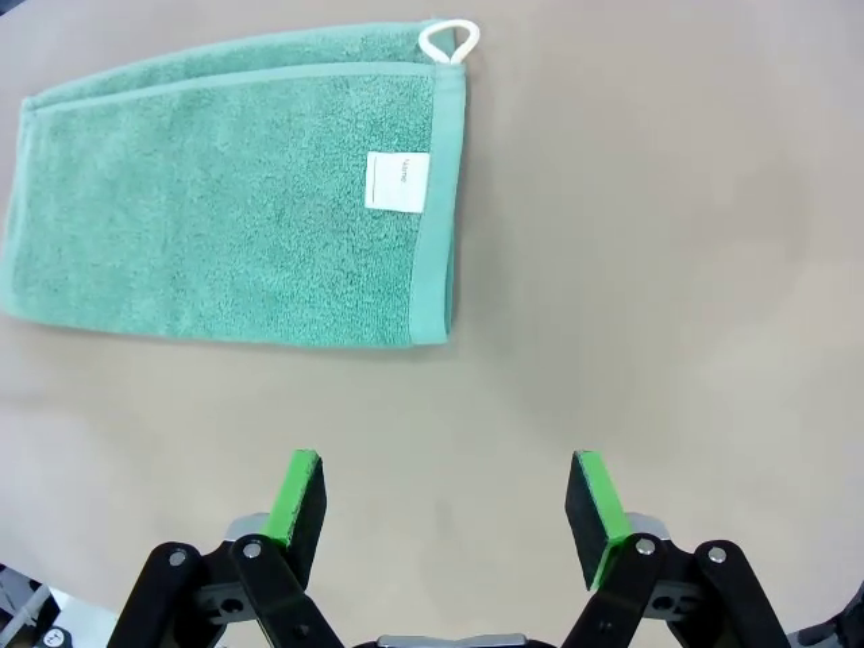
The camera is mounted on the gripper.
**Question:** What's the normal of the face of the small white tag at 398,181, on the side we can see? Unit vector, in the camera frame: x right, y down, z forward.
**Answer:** (-0.05, 0.16, -0.99)

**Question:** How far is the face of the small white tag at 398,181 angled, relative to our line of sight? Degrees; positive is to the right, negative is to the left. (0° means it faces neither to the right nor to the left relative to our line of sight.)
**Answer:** -7

